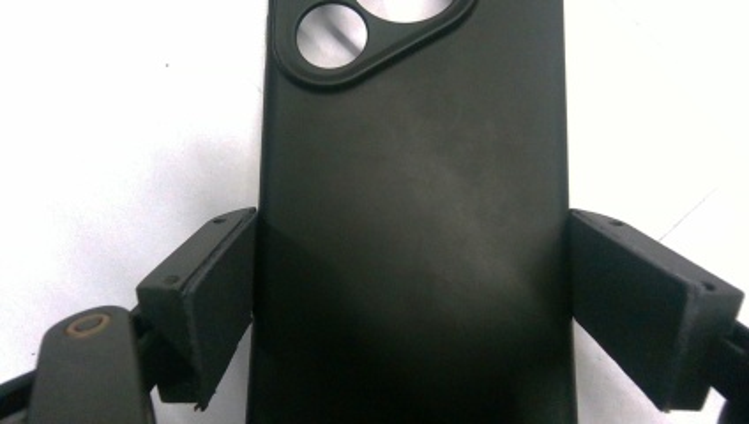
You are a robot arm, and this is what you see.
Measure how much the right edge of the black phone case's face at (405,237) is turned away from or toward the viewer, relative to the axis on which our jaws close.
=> 1° toward the viewer
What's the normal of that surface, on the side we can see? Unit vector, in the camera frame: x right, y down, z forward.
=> (-0.02, -0.05, -1.00)
